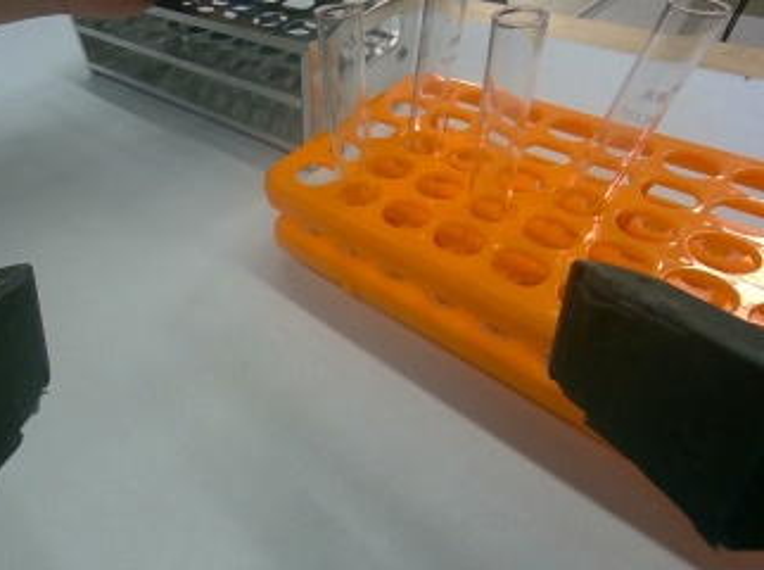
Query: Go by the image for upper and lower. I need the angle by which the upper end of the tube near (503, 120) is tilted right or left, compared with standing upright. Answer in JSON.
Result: {"direction": "left", "degrees": 4}
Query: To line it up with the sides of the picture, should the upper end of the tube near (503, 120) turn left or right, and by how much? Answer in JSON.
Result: {"turn": "left", "degrees": 10}
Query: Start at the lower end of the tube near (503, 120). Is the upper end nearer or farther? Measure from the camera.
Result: Nearer
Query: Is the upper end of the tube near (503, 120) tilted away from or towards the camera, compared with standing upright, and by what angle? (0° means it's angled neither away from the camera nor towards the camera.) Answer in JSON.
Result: {"direction": "towards", "degrees": 6}
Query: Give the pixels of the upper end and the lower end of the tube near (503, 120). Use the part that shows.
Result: (522, 7) and (485, 221)
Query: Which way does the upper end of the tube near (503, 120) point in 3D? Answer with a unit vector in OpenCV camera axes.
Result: (-0.03, -0.62, -0.78)
